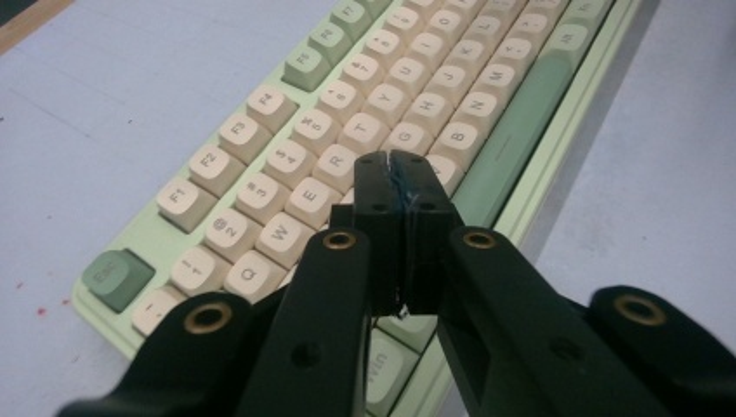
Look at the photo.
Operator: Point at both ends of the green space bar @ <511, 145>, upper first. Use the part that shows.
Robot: <562, 55> and <466, 223>
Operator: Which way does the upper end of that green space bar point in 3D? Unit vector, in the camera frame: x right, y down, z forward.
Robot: [0.54, -0.77, 0.33]
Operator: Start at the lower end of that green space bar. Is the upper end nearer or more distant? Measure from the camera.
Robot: More distant.
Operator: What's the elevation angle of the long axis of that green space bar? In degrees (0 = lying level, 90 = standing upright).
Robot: 0°.
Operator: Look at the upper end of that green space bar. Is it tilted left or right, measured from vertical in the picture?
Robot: Right.
